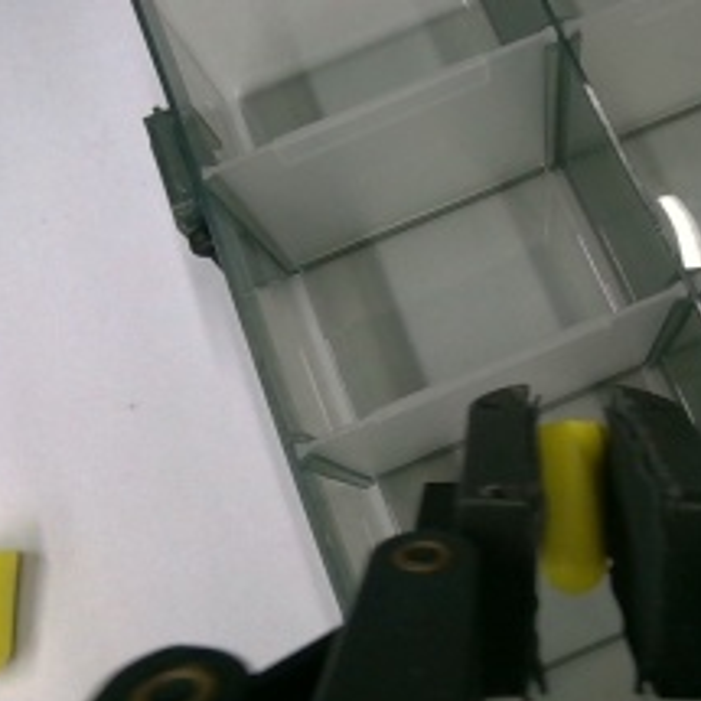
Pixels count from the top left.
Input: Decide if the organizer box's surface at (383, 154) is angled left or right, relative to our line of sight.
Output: Right.
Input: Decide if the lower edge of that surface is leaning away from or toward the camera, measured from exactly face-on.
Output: Away from the camera.
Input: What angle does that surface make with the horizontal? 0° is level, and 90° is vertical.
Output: 89 degrees.
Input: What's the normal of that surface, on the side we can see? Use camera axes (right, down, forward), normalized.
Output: (0.33, 0.88, -0.34)
